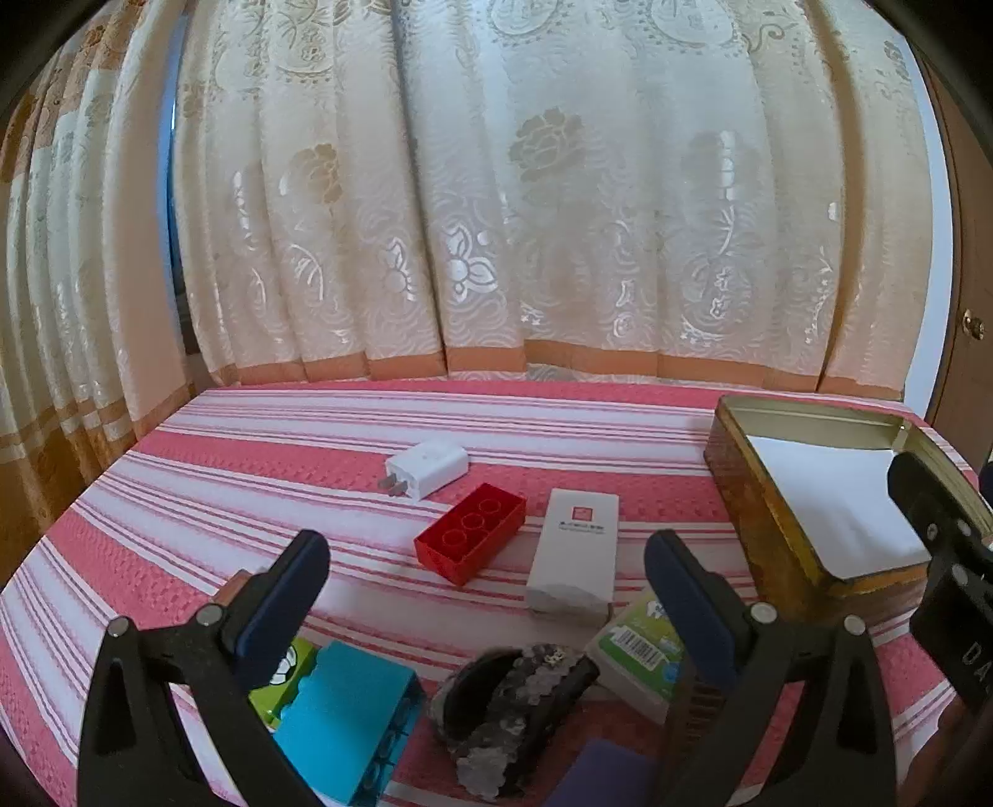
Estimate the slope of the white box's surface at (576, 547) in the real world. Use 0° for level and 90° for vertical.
1 deg

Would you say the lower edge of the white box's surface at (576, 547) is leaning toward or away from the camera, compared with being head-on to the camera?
toward

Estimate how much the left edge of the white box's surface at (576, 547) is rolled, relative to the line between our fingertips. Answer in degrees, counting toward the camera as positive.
-3

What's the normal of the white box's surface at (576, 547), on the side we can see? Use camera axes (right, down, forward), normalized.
x=-0.03, y=-0.89, z=-0.45

